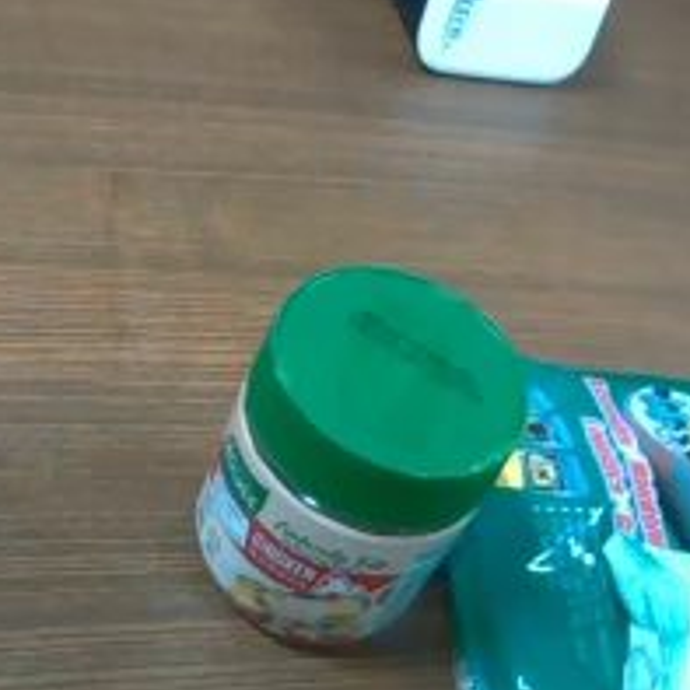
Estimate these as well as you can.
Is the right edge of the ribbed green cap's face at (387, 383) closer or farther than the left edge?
Farther.
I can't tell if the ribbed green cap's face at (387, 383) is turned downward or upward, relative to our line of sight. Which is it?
Upward.
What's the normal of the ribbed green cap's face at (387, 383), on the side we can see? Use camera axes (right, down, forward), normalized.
[0.30, -0.62, -0.72]
